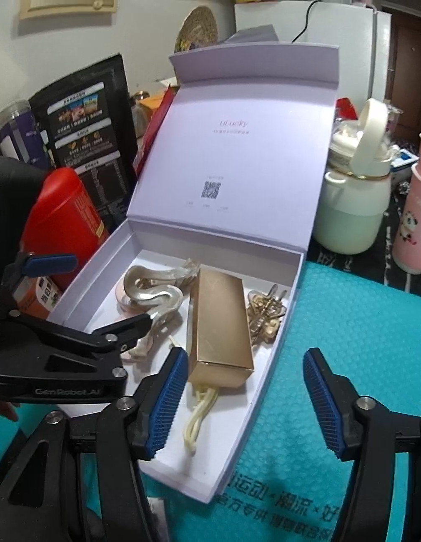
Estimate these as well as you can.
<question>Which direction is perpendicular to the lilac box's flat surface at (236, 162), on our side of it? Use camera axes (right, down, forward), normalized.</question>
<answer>[-0.39, -0.09, -0.91]</answer>
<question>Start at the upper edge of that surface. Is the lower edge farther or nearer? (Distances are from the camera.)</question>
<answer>Nearer</answer>
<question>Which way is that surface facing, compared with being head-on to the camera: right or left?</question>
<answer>Left</answer>
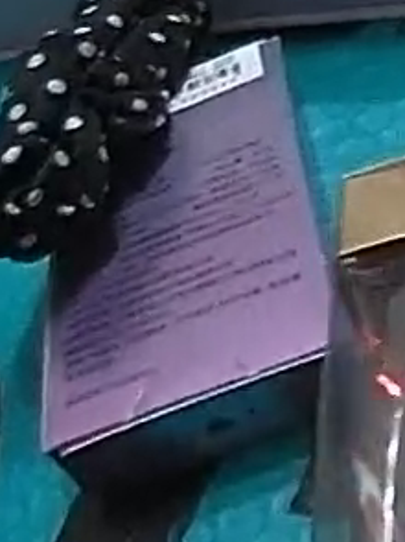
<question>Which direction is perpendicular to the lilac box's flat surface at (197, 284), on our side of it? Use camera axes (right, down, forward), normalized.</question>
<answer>[-0.40, -0.67, -0.63]</answer>
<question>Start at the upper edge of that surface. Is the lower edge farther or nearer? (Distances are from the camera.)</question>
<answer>Nearer</answer>
